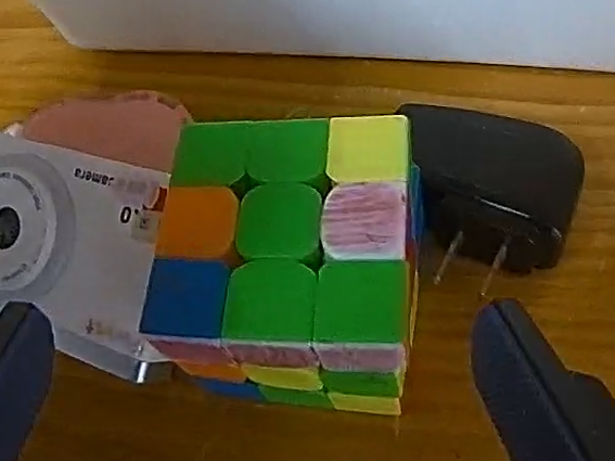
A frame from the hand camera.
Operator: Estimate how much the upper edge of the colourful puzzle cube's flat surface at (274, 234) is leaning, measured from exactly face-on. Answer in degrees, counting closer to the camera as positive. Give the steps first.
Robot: Normal (right, down, forward): [-0.18, -0.46, -0.87]
Result: -28
